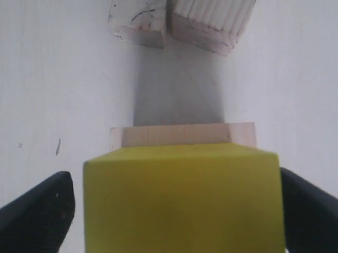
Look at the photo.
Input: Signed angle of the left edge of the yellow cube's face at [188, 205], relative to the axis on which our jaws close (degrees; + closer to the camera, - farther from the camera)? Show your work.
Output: Normal (right, down, forward): [0.01, -0.04, -1.00]
Line between the fingertips: [1.00, 0.02, 0.02]
Result: -1
